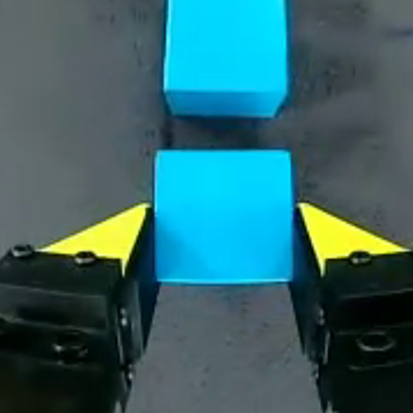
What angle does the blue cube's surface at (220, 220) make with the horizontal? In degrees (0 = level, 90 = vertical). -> 4 deg
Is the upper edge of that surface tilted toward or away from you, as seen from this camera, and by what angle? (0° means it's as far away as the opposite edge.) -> Away from me by 3 deg
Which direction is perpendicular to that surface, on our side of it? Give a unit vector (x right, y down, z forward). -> [-0.02, -0.08, -1.00]
